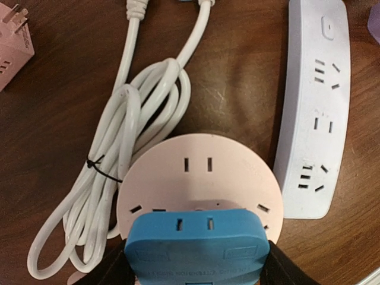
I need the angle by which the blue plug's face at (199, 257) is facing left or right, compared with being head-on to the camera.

3° right

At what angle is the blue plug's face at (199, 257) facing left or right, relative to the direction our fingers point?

2° right

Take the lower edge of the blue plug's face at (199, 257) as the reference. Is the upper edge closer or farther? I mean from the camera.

closer

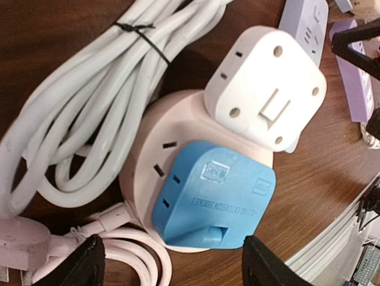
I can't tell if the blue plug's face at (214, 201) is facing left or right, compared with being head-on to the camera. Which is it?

right

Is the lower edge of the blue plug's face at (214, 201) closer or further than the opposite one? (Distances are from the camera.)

further

